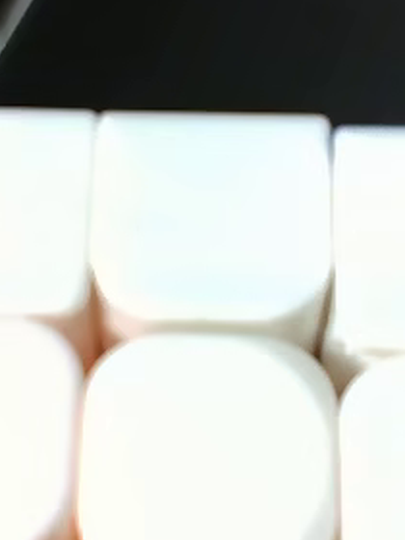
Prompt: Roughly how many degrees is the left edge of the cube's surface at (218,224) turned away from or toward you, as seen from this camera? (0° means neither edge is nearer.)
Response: 2° toward

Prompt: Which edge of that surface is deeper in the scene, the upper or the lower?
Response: Upper

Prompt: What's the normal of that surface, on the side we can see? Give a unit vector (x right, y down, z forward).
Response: (0.02, -0.49, -0.87)

